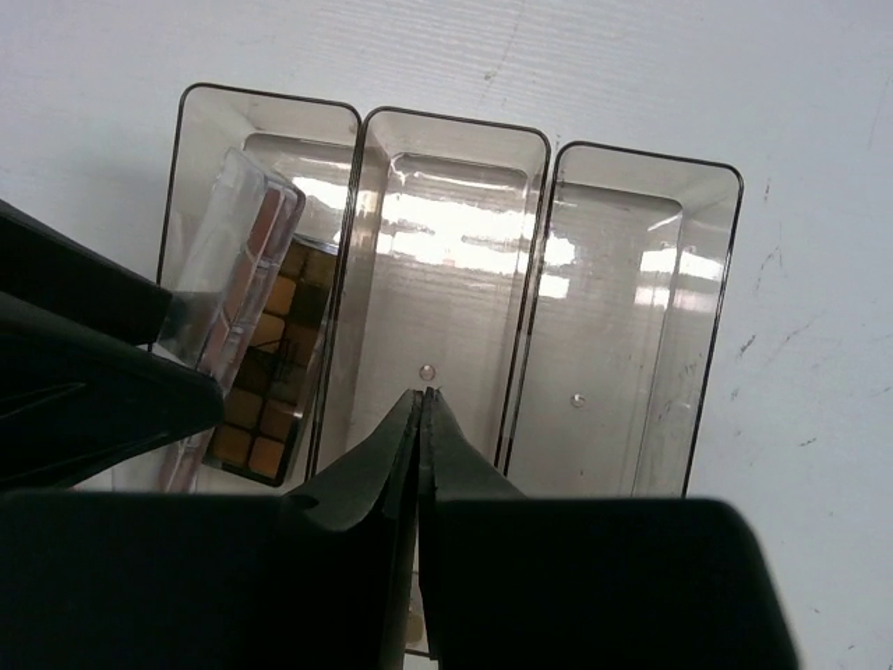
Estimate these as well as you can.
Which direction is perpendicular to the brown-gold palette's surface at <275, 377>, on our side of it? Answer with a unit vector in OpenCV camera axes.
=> [-0.07, 0.03, -1.00]
